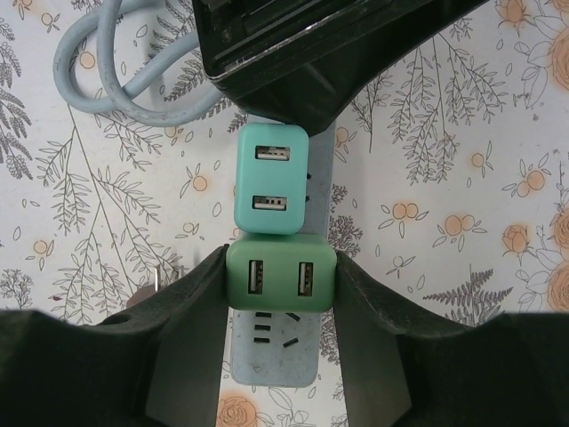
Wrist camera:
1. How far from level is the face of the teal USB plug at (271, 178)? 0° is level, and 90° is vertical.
5 deg.
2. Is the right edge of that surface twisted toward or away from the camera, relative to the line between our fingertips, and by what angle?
2 deg away.
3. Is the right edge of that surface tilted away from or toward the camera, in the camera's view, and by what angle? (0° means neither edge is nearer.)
0 deg.
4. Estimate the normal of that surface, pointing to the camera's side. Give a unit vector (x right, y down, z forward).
(0.04, 0.04, -1.00)
